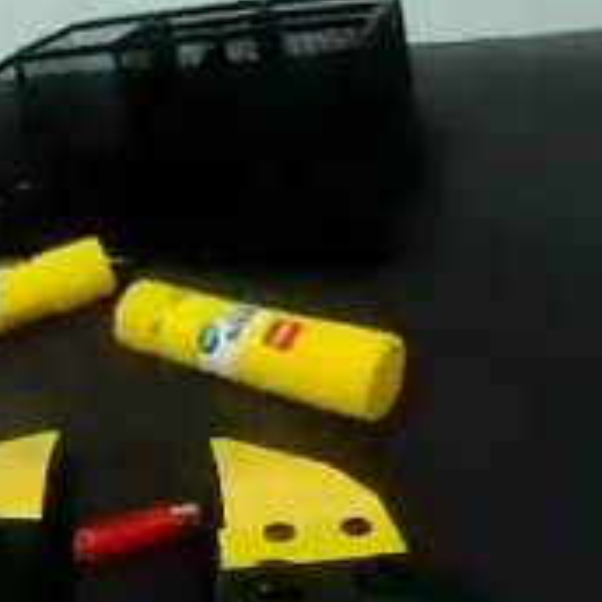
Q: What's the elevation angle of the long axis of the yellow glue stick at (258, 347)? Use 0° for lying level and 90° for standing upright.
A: 0°
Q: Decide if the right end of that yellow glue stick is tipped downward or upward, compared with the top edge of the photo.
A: downward
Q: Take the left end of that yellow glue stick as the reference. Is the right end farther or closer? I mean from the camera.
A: closer
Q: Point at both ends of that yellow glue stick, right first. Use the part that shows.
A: (401, 381) and (117, 306)
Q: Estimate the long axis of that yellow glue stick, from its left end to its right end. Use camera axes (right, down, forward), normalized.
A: (0.85, 0.18, -0.50)
